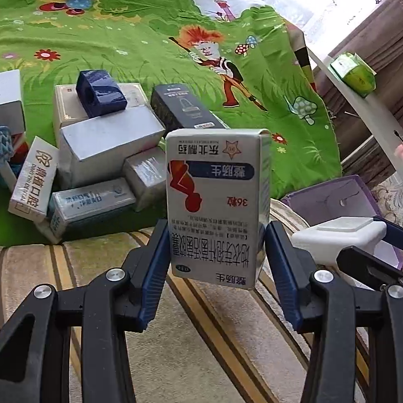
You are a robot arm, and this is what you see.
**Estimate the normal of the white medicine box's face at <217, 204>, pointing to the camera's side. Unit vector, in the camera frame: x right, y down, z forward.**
x=-0.31, y=0.27, z=-0.91

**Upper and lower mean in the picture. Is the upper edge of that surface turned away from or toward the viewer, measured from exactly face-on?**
toward the viewer

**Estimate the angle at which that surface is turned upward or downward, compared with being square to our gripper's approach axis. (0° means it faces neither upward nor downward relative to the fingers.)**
8 degrees upward

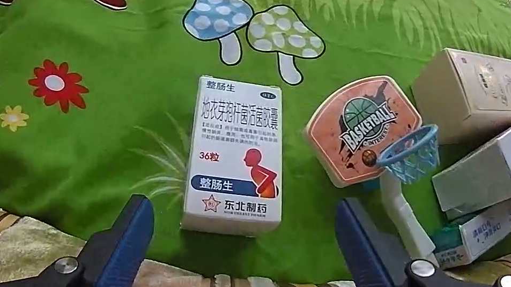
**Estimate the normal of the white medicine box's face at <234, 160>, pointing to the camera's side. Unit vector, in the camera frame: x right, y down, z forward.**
x=0.25, y=-0.38, z=-0.89

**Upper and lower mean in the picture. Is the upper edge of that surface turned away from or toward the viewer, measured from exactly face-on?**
away from the viewer

